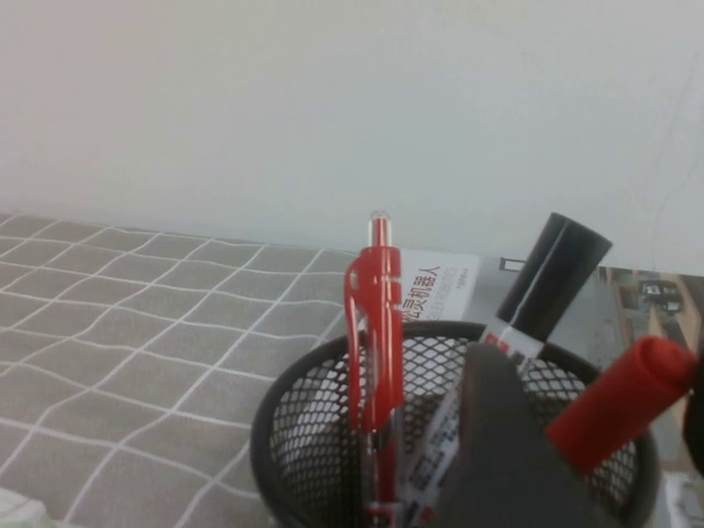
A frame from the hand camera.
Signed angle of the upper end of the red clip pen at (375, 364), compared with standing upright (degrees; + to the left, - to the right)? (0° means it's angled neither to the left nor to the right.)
0
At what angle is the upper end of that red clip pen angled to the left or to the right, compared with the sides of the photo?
2° to the left.
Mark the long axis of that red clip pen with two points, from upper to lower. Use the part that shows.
(371, 214) and (380, 527)
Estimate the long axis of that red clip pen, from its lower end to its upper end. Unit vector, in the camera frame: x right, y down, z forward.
[-0.02, -0.98, 0.19]
